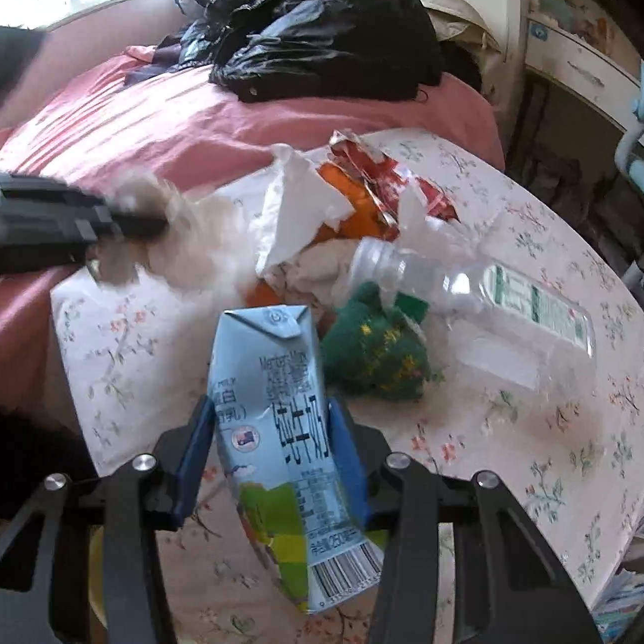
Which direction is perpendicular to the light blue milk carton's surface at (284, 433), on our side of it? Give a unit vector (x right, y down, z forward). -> [0.15, -0.42, -0.89]
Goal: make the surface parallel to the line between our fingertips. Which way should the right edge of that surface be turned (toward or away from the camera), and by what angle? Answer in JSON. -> {"turn": "none", "degrees": 0}
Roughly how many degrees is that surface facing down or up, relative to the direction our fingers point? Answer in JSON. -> {"direction": "up", "degrees": 38}
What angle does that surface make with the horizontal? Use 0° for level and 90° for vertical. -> 8 degrees.
